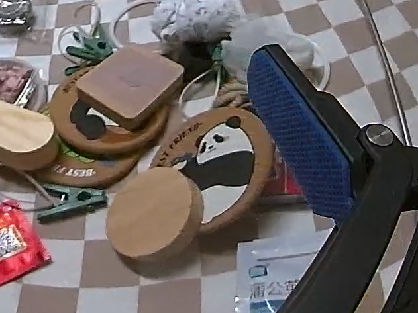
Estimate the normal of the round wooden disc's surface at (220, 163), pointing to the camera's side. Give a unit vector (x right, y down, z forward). x=-0.49, y=-0.39, z=-0.78
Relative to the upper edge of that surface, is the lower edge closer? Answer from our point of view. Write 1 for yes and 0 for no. 1
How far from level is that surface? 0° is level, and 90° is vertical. 29°
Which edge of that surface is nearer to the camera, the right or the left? the right edge
